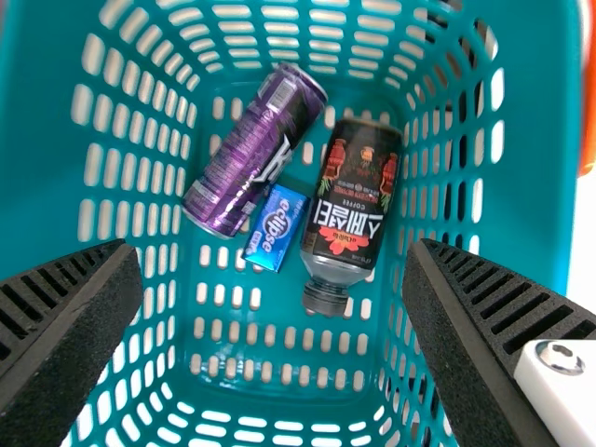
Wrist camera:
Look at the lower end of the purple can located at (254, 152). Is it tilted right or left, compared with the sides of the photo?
Left
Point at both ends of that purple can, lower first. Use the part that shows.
(203, 228) and (307, 74)
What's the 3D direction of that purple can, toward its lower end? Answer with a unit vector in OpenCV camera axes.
[-0.57, 0.82, 0.08]
